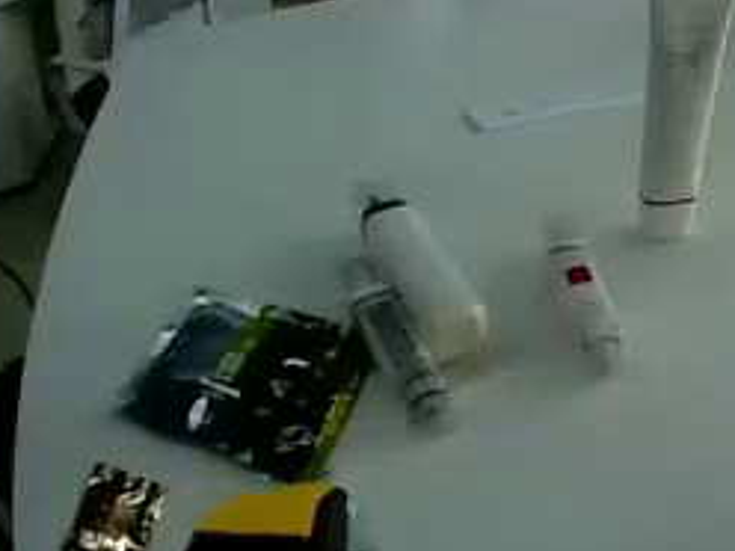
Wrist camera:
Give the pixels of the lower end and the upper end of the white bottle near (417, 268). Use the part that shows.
(473, 350) and (365, 183)
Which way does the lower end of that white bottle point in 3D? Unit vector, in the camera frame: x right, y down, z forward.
x=0.32, y=0.57, z=-0.76
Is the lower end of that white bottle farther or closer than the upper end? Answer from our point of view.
Closer.
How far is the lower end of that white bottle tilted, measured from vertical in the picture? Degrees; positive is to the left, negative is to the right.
-33
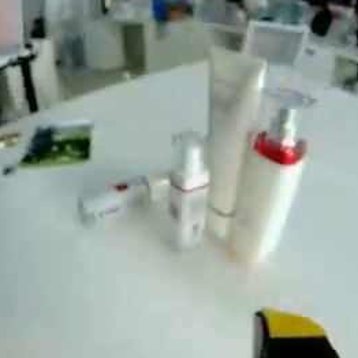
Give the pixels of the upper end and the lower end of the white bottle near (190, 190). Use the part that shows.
(190, 131) and (188, 249)
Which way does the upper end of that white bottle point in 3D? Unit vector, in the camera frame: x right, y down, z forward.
x=-0.01, y=-0.86, z=-0.51
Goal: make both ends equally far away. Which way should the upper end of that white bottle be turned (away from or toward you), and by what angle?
Turn it 34° away from me.
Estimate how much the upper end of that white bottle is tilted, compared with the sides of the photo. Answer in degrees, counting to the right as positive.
1
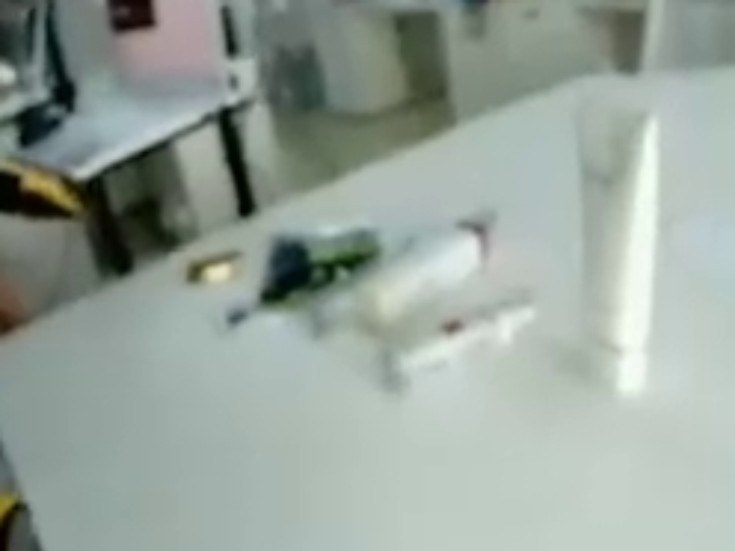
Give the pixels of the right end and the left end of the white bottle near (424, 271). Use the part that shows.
(494, 231) and (354, 311)
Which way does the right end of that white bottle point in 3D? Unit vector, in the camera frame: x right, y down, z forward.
x=0.76, y=-0.40, z=0.51
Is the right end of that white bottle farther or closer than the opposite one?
Farther.
